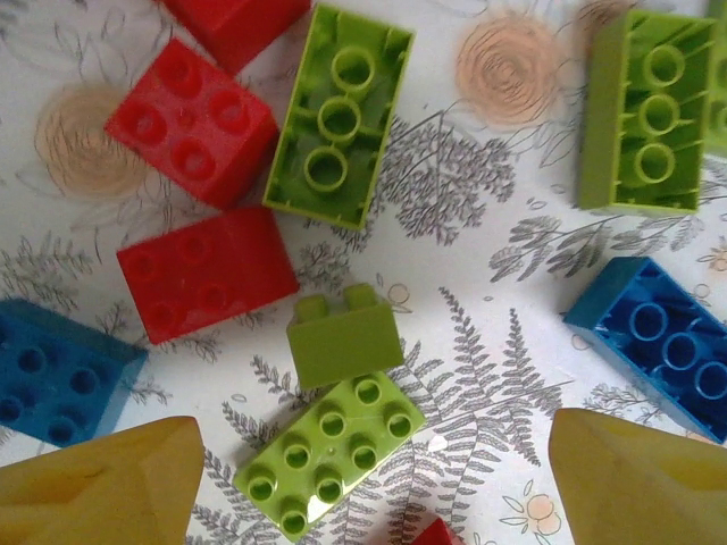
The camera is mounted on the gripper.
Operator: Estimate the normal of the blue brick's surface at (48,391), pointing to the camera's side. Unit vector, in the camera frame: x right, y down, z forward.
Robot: [0.15, 0.04, -0.99]
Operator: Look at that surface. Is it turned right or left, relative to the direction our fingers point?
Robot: Right
